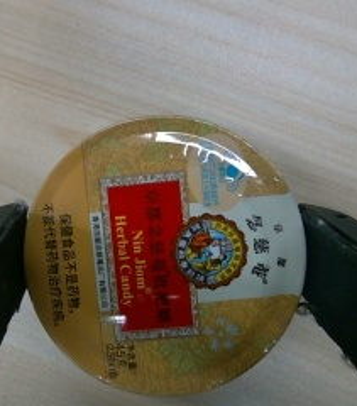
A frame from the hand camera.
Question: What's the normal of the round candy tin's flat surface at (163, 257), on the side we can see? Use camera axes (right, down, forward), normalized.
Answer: x=0.10, y=0.02, z=-1.00

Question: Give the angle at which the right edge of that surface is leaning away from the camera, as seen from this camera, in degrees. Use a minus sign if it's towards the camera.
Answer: 3

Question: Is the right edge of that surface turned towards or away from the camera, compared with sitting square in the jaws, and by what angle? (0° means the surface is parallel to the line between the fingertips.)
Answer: 3 degrees towards the camera

